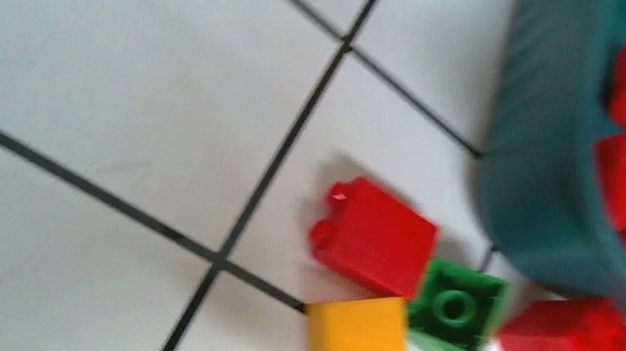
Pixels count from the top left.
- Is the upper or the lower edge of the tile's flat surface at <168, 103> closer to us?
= the lower edge
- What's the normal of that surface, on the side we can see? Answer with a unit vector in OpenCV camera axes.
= x=0.38, y=-0.27, z=-0.89
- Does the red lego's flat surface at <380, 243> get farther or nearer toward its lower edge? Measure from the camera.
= nearer
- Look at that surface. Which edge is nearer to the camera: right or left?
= the left edge
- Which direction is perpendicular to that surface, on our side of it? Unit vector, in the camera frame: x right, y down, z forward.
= x=0.34, y=-0.27, z=-0.90
